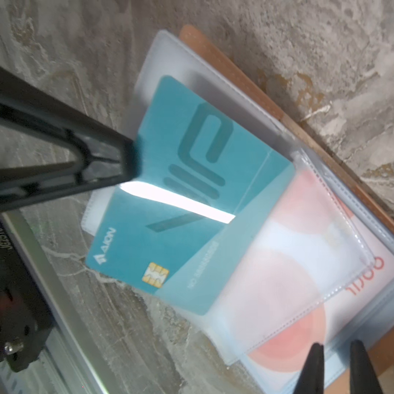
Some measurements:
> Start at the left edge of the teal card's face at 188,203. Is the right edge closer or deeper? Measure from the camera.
closer
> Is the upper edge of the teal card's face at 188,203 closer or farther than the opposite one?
closer
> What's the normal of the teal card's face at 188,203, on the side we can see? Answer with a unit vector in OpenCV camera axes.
[-0.34, 0.30, -0.89]
